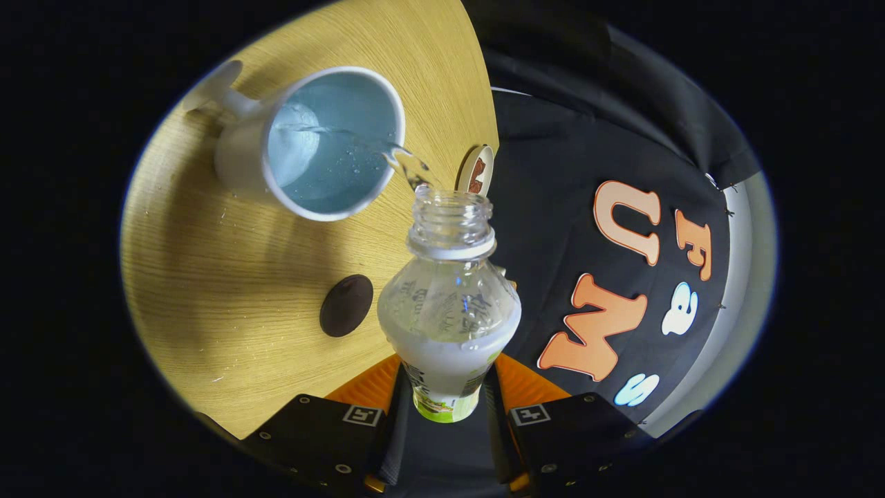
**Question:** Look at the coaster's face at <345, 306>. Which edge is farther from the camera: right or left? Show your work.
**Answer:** Normal (right, down, forward): [0.90, 0.32, -0.29]
Result: Right

